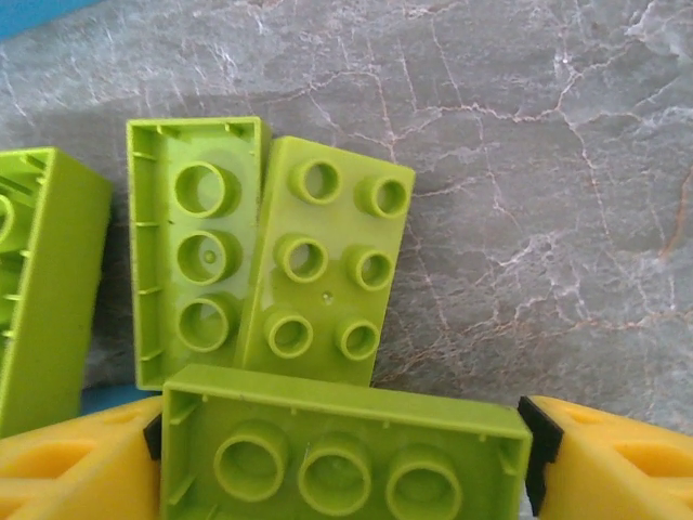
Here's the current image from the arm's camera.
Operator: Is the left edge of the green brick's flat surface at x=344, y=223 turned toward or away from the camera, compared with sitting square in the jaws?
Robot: Toward the camera
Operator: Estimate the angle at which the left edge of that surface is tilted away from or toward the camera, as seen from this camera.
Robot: Toward the camera by 18°
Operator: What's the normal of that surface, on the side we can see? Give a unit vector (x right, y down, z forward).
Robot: x=0.31, y=0.13, z=-0.94
